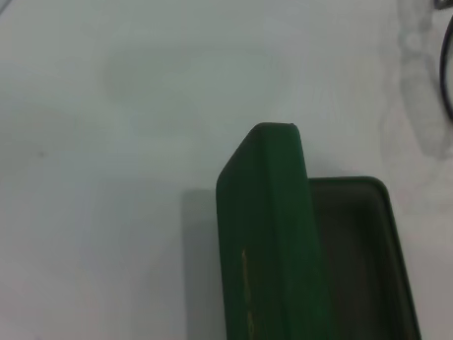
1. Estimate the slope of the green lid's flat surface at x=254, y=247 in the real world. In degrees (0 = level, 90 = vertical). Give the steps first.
Normal (right, down, forward): [-0.97, -0.02, -0.25]
Up: [0.04, -0.40, -0.92]
Result: 79°.
